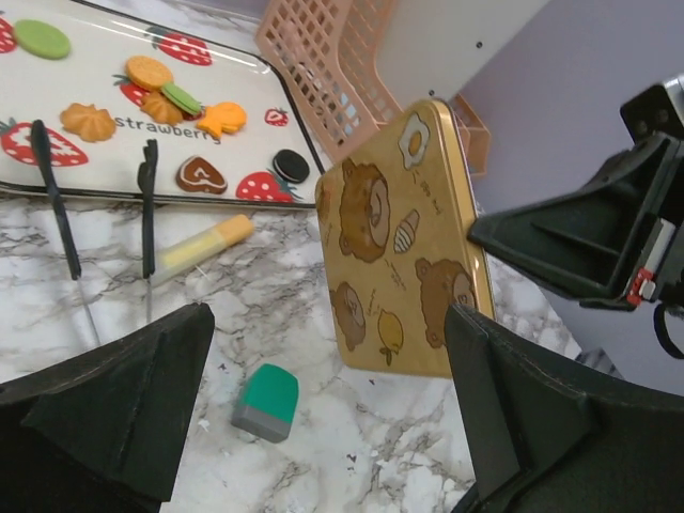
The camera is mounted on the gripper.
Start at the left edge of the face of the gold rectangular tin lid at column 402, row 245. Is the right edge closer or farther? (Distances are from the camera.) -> Closer
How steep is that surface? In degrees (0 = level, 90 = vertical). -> 81°
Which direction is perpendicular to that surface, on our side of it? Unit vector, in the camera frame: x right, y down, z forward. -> [-0.84, 0.10, -0.53]
